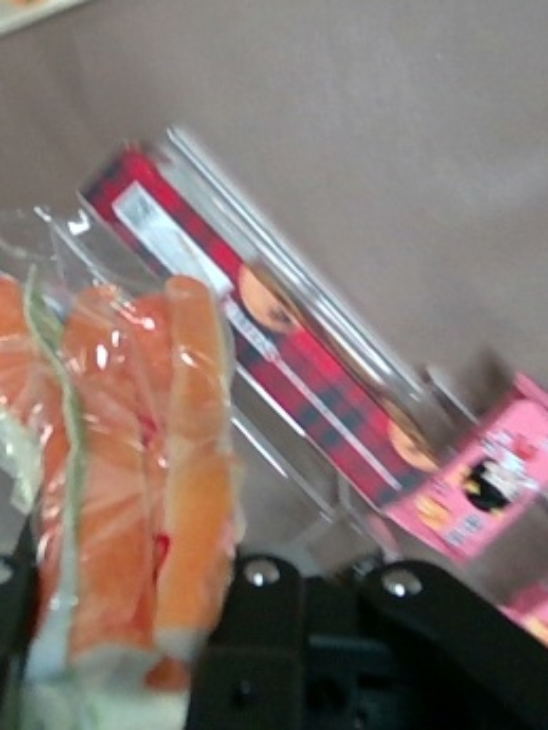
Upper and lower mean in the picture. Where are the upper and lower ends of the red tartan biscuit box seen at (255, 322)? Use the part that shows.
(111, 162) and (409, 493)
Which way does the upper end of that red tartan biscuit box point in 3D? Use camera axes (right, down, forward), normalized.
x=-0.66, y=-0.73, z=-0.17
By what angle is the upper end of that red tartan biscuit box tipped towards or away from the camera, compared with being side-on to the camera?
Towards by 8 degrees
